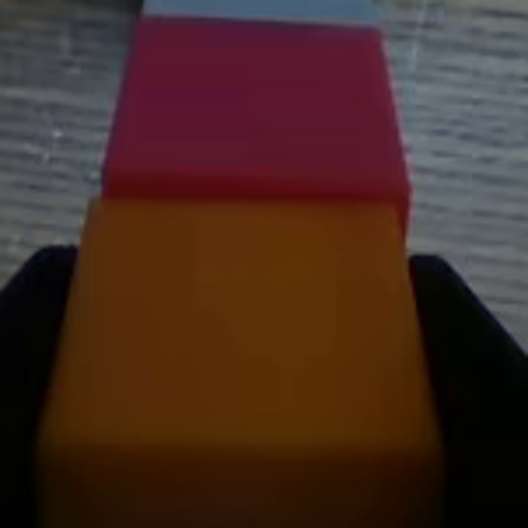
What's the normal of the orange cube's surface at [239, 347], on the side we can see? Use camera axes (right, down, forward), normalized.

(0.02, -0.71, -0.70)

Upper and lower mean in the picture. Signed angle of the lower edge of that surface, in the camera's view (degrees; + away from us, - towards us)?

-42

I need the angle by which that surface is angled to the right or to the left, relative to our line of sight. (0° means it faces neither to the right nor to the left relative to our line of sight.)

right by 1 degree

